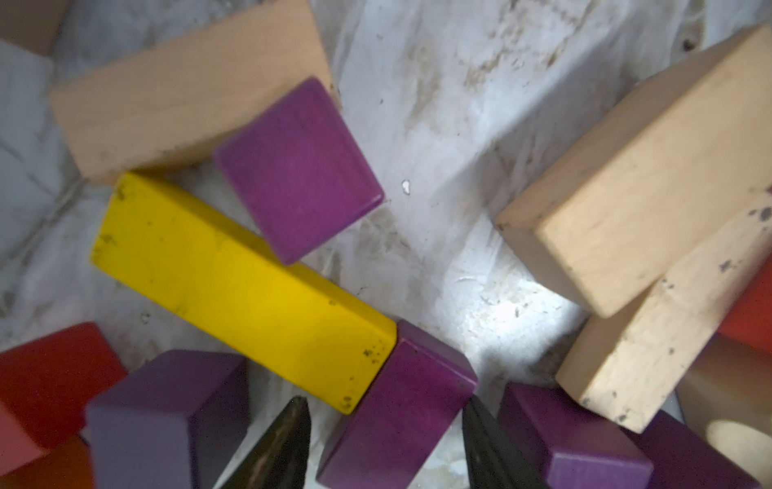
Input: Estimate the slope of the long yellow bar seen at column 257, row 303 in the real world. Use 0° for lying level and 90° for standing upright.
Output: 1°
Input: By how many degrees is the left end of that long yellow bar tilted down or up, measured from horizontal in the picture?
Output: 31° up
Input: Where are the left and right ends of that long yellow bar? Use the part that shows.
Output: column 93, row 205 and column 379, row 376
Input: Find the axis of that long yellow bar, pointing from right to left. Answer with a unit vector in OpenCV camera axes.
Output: (-0.85, -0.52, -0.09)
